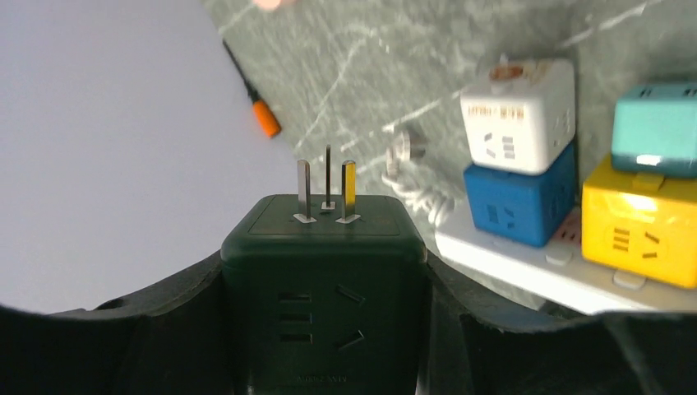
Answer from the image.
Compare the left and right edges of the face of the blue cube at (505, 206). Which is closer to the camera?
Right
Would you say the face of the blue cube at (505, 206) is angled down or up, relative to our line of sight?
Down
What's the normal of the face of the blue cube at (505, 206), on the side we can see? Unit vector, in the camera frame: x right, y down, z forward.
x=-0.71, y=0.57, z=-0.41
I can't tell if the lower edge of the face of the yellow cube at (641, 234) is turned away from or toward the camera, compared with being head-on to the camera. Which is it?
Away
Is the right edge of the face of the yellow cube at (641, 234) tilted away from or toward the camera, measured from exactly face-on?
Toward
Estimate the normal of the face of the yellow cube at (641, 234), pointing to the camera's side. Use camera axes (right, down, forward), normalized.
x=-0.72, y=0.51, z=-0.47
